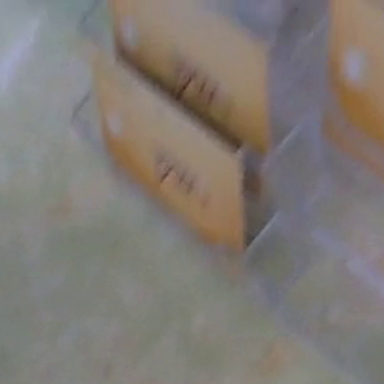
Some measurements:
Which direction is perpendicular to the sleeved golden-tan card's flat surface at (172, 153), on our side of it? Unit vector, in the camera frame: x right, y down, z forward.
(-0.82, 0.34, -0.45)
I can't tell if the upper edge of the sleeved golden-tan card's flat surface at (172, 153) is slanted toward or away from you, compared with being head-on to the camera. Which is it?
Toward
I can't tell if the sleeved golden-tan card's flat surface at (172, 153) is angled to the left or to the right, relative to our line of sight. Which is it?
Left
